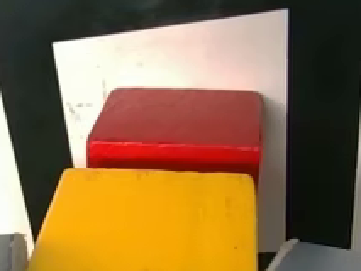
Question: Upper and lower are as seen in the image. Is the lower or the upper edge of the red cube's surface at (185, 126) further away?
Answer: the upper edge

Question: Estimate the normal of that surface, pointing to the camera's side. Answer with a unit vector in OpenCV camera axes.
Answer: [0.04, -0.93, -0.36]

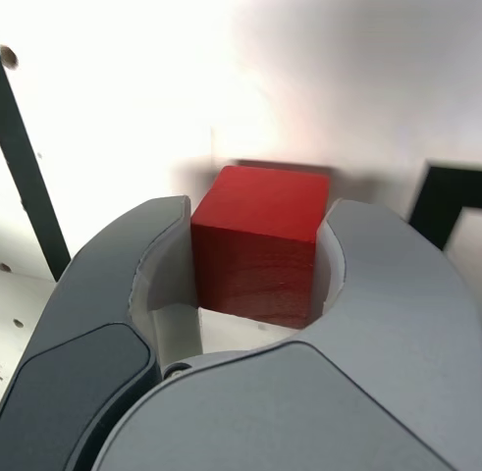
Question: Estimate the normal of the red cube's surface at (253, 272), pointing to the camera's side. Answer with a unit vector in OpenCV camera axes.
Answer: [-0.18, 0.54, -0.82]

